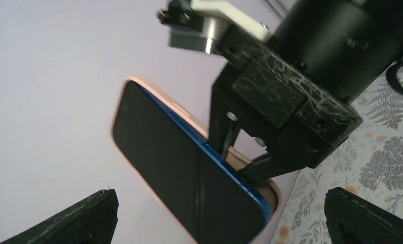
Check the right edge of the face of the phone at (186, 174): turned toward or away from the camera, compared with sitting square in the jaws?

Toward.

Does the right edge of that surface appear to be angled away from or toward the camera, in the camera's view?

Toward.

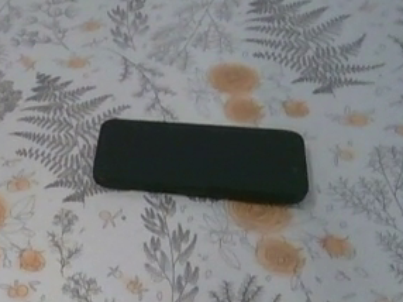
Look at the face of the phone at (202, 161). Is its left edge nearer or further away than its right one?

Nearer.

